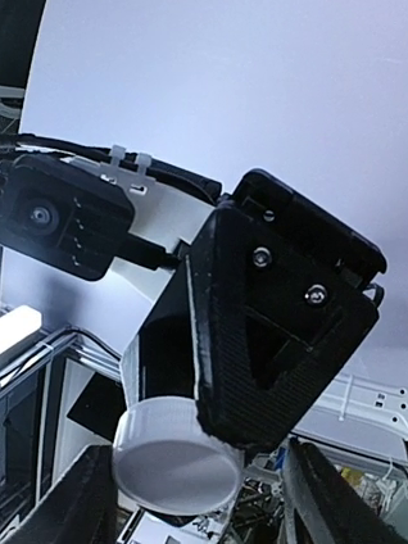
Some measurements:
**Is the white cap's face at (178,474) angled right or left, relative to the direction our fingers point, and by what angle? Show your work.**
Normal (right, down, forward): (-0.02, 0.40, -0.92)
Fingers: (-0.02, -0.48, 0.88)
Result: 2° left

